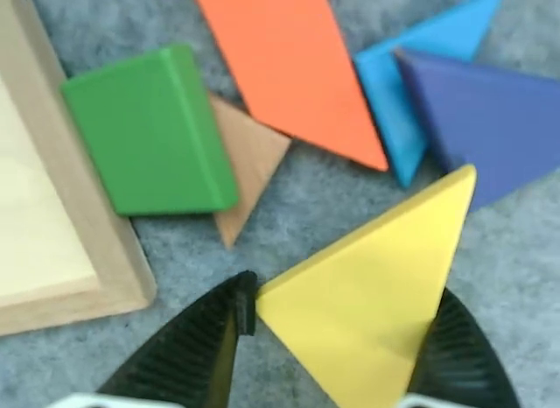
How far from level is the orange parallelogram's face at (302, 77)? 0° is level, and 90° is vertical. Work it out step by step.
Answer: Normal (right, down, forward): [-0.08, 0.37, -0.93]
Up: [-0.07, 0.36, -0.93]
Result: 1 degree
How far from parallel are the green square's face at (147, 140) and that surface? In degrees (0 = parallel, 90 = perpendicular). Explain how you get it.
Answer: Normal (right, down, forward): [-0.40, 0.44, -0.81]
Other normal: [-0.08, 0.37, -0.93]
Result: 20 degrees
